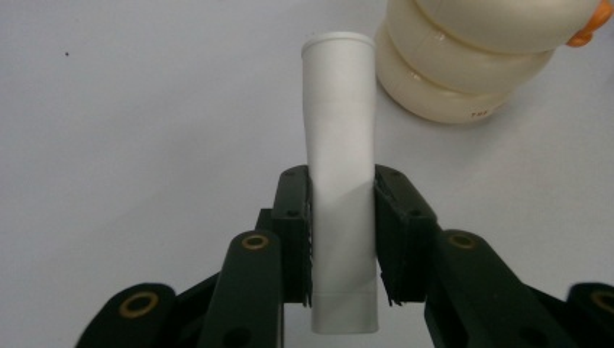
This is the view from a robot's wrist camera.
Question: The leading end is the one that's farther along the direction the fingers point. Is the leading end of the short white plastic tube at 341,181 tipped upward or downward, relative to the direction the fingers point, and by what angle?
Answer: Up by 65 deg

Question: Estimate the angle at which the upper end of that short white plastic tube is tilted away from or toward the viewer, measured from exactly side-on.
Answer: Away by 6 deg

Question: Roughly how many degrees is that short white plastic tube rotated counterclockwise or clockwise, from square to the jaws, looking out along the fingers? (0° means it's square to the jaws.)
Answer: CCW by 1 deg

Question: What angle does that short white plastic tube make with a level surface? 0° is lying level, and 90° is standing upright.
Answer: 17 deg

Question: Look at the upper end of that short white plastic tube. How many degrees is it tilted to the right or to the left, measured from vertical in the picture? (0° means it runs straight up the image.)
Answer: Left by 1 deg

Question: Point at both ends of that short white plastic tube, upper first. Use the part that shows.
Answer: 337,32 and 345,333

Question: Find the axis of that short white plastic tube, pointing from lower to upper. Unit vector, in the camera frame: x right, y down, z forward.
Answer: (-0.01, -0.99, 0.11)

